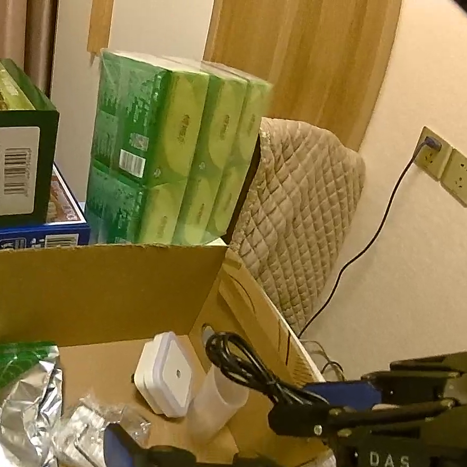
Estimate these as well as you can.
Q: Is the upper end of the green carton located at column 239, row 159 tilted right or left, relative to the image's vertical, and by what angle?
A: Right by 17 degrees
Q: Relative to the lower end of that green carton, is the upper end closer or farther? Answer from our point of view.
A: Closer
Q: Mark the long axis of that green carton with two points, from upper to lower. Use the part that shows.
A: column 262, row 78 and column 212, row 240
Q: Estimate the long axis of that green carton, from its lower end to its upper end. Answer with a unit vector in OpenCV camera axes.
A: (0.35, -0.82, -0.44)
